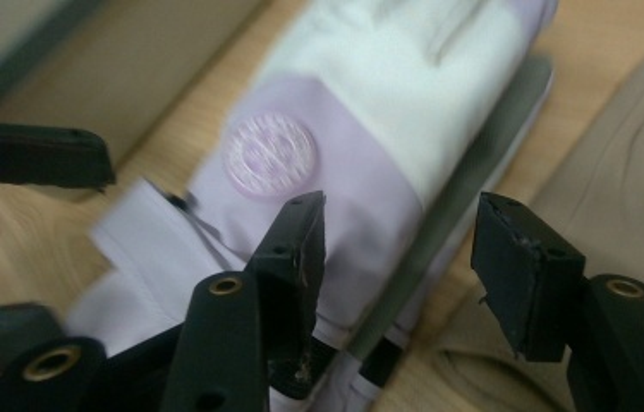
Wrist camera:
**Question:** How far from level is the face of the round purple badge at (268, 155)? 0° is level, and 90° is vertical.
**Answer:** 34°

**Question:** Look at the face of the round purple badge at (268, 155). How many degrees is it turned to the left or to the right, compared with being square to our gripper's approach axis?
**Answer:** right by 5°

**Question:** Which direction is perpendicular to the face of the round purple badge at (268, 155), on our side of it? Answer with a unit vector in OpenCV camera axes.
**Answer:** x=-0.02, y=-0.03, z=-1.00

